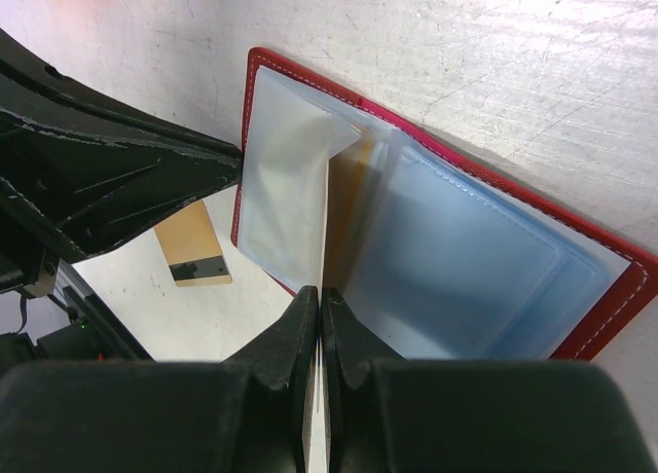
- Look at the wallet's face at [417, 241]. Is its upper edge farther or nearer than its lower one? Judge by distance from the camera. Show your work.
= Normal (right, down, forward): (-0.66, 0.25, -0.71)
Result: nearer
